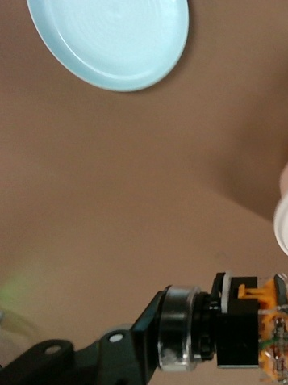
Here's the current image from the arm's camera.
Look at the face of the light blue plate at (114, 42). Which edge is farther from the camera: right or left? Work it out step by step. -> Normal (right, down, forward): [-0.26, 0.39, -0.88]
Result: Left
